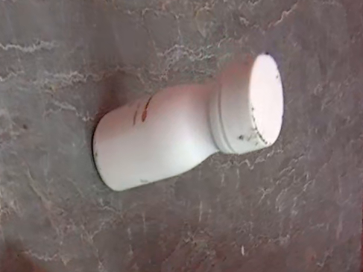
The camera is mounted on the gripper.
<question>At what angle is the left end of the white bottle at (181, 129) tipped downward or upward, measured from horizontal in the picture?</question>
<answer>down by 22°</answer>
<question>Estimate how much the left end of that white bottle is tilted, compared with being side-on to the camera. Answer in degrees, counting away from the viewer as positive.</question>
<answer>26</answer>
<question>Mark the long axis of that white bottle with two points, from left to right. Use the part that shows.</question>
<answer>(95, 163) and (282, 89)</answer>
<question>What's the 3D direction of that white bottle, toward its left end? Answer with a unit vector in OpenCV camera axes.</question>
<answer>[-0.87, 0.24, 0.43]</answer>
